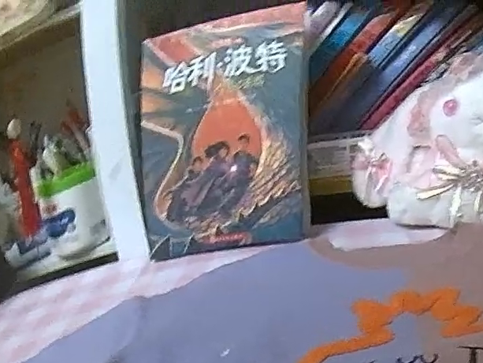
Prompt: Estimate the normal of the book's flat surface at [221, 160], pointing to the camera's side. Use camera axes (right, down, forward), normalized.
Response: (-0.38, 0.05, -0.92)

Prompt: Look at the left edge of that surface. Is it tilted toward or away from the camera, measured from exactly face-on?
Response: Away from the camera

